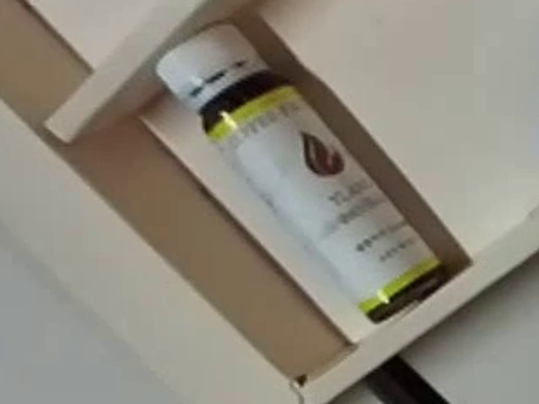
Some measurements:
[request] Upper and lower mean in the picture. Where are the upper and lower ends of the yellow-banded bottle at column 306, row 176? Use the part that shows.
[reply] column 187, row 38 and column 413, row 300
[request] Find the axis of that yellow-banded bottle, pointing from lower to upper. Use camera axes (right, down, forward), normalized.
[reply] [-0.59, -0.79, 0.16]
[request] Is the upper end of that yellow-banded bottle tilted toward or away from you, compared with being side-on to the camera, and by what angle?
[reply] 9 degrees away
